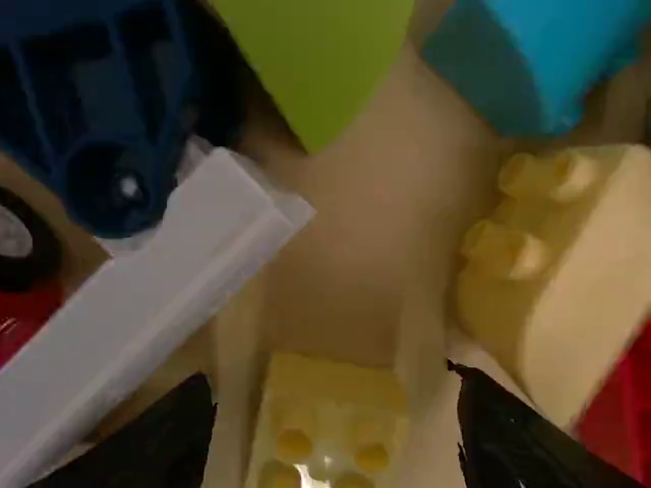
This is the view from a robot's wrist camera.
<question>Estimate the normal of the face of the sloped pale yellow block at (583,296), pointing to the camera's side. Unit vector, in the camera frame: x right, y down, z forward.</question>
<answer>(0.00, 0.18, -0.98)</answer>
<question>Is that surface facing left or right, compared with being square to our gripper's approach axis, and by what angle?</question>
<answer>1 degree right</answer>
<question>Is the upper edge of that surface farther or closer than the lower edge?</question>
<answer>Closer</answer>
